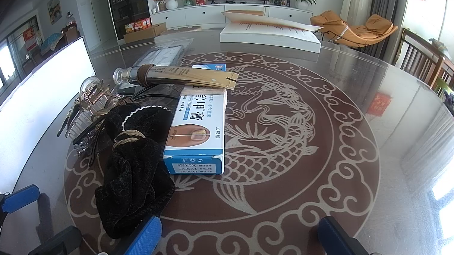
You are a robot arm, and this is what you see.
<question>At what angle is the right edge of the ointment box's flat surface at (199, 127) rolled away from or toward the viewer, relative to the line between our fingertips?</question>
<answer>3 degrees away from the viewer</answer>
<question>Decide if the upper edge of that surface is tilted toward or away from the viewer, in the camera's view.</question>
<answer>Away from the viewer</answer>
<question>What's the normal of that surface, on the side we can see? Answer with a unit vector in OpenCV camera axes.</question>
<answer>x=0.01, y=-0.74, z=-0.68</answer>
